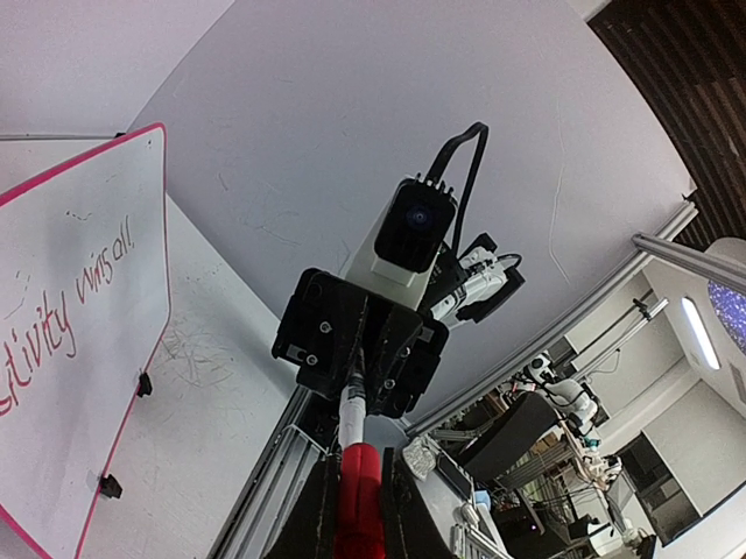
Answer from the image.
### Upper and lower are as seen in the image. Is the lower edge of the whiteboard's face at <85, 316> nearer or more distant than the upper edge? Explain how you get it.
Normal (right, down, forward): [0.96, 0.11, 0.25]
Result: More distant

